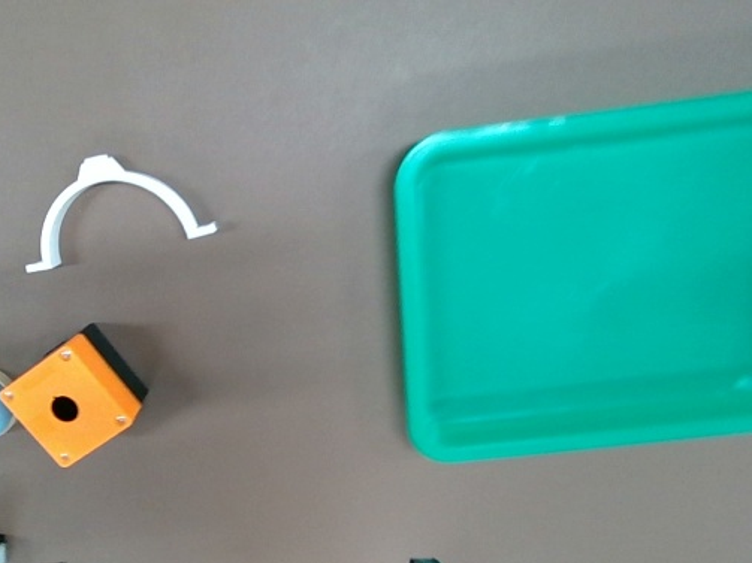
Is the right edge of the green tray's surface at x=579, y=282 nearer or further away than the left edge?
further away
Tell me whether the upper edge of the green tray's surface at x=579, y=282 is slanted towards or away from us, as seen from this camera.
towards
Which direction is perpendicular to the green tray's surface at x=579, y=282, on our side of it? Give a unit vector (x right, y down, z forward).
[0.14, 0.21, -0.97]
